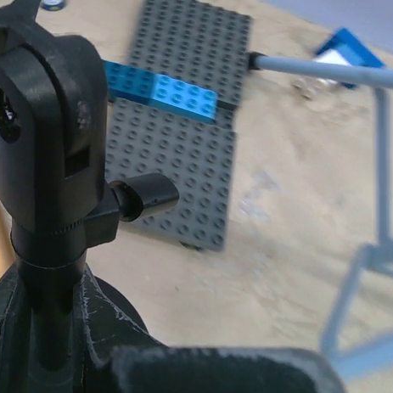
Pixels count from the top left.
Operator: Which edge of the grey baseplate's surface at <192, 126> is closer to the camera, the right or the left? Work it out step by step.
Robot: Normal (right, down, forward): x=0.39, y=-0.36, z=-0.85
Result: left
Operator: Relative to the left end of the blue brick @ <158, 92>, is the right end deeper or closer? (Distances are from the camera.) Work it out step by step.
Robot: Ends: right <217, 109>; left <100, 75>
Axis, left to right (right, down, forward): x=0.91, y=0.28, z=0.31
Result: deeper
